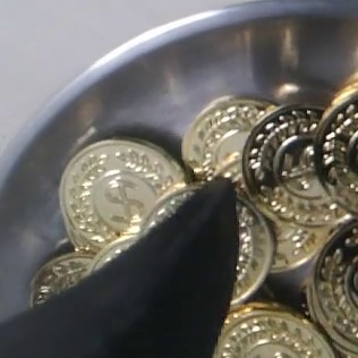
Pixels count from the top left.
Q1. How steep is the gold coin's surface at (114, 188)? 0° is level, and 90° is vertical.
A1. 8°

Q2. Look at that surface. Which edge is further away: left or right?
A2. left

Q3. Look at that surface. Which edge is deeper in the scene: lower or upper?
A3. lower

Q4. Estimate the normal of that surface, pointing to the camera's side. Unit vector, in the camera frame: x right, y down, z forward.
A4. [-0.30, 0.37, -0.88]

